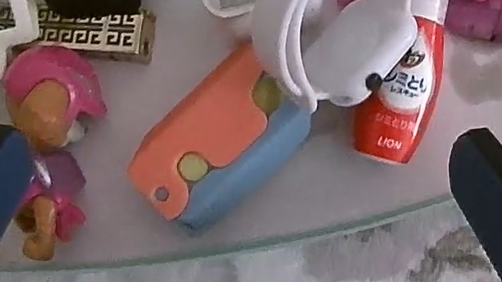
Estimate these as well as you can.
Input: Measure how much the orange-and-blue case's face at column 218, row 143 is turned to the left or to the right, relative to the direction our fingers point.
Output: Left by 7 degrees.
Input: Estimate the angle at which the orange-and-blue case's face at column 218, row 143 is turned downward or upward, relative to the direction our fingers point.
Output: Up by 34 degrees.
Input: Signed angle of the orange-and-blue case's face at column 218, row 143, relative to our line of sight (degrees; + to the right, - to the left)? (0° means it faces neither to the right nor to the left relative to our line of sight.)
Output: -7
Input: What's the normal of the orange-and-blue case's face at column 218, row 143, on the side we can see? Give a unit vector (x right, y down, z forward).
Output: (-0.06, -0.02, -1.00)
